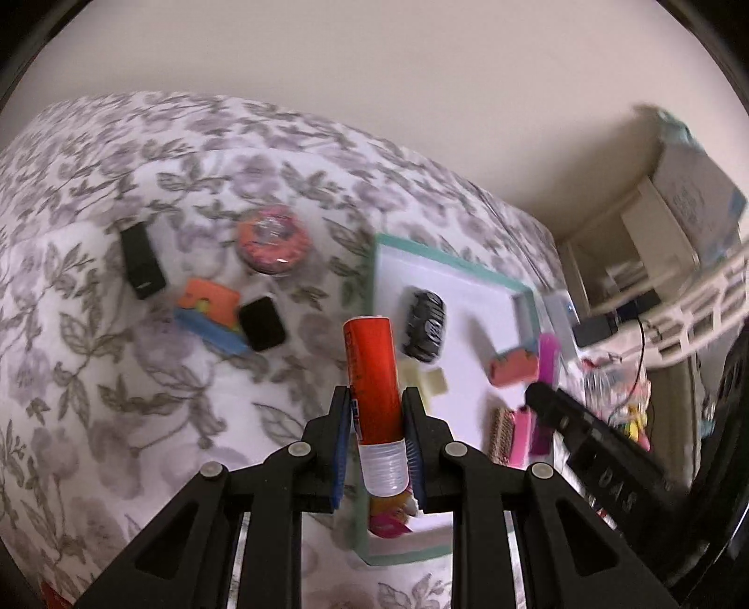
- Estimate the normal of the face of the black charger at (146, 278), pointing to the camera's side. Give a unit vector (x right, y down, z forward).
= x=0.60, y=0.77, z=-0.22
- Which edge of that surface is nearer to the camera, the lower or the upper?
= The upper edge.
